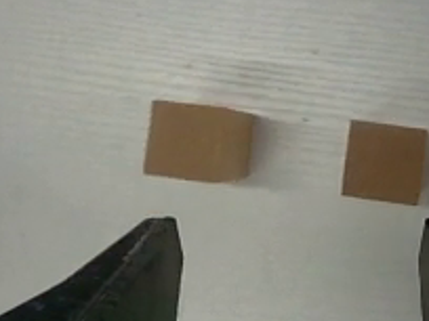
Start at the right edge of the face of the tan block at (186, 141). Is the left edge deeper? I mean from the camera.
Yes
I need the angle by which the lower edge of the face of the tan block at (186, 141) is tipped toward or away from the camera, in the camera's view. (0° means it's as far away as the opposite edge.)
Toward the camera by 1°
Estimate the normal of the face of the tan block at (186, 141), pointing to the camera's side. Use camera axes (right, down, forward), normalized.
(-0.22, 0.00, -0.98)
